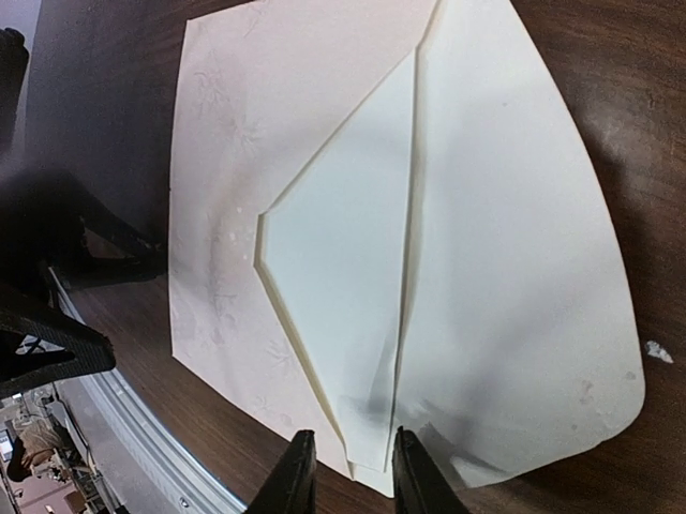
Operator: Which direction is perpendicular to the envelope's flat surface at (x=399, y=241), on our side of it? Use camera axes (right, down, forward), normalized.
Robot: (-0.56, 0.19, -0.80)
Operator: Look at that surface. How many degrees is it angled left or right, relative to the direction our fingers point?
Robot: Left by 34 degrees.
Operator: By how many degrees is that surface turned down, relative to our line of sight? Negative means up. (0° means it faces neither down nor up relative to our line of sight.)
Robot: 10
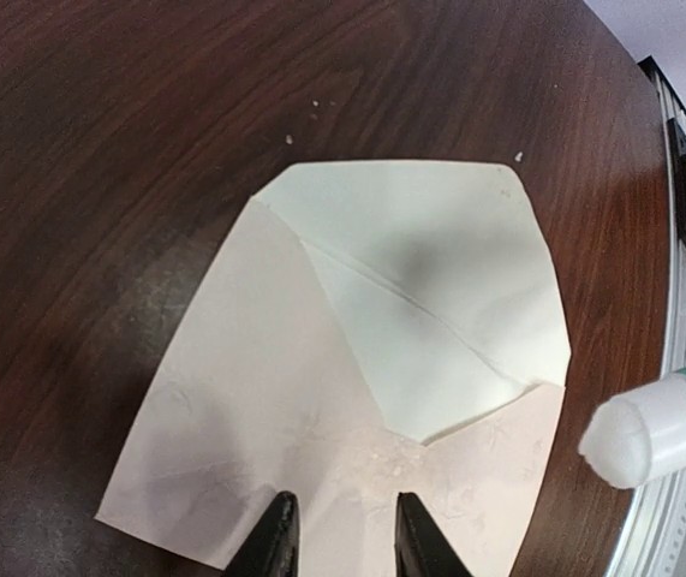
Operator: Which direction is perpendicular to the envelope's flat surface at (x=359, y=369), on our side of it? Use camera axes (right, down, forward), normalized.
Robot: (0.38, -0.20, -0.90)
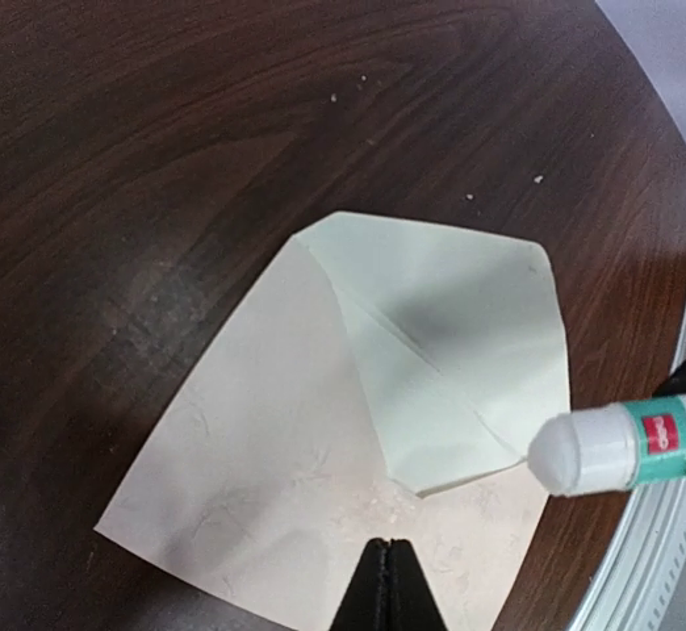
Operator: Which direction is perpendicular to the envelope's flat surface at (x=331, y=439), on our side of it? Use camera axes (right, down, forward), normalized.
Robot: (0.42, -0.17, -0.89)
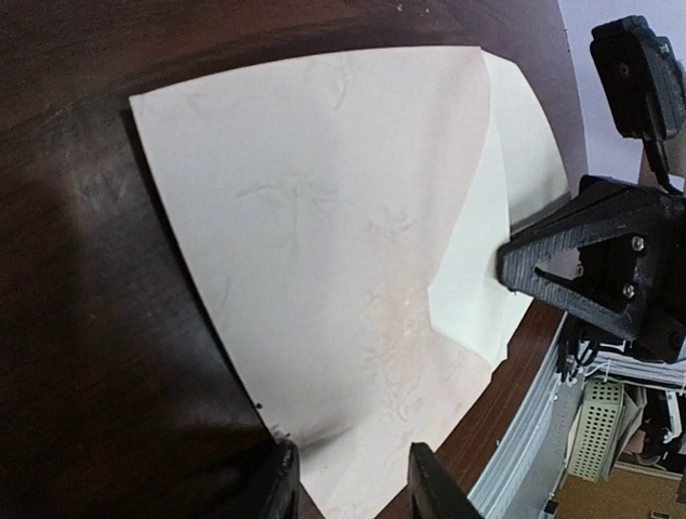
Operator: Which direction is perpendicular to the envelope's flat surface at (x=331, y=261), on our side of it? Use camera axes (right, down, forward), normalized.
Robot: (0.66, 0.09, -0.74)
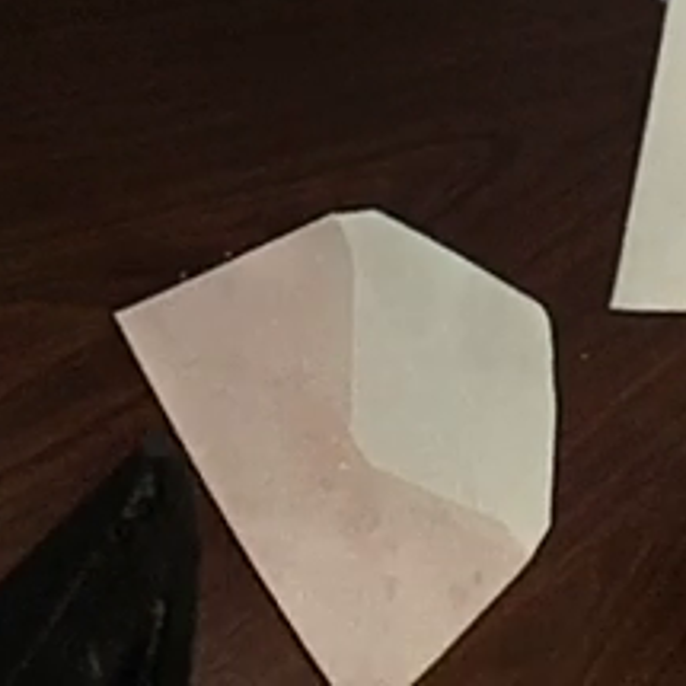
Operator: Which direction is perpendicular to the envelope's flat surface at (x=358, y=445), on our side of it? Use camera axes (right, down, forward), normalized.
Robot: (0.59, -0.26, -0.76)
